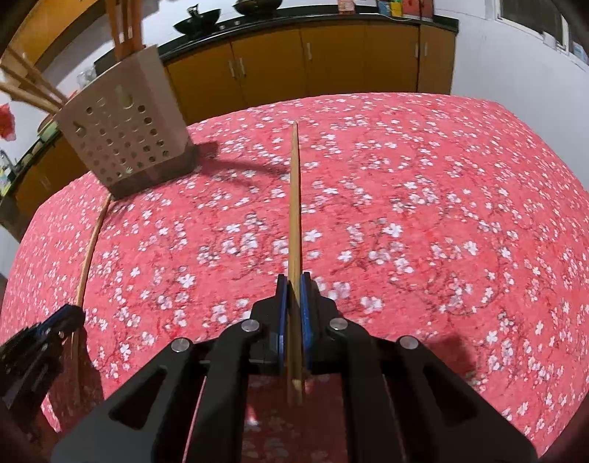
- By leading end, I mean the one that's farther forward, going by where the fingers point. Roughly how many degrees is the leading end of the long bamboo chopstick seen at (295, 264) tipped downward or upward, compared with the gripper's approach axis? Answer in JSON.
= {"direction": "up", "degrees": 35}
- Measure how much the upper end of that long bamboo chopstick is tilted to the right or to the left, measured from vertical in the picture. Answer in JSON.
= {"direction": "none", "degrees": 0}
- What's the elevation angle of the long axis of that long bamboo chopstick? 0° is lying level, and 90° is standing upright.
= 2 degrees
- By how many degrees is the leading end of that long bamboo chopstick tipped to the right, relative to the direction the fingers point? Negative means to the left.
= 0
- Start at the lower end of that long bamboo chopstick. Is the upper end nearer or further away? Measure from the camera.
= further away
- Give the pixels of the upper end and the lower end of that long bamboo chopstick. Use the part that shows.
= (294, 122) and (295, 405)
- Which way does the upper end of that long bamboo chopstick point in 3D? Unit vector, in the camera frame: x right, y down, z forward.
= [0.00, -0.78, 0.62]
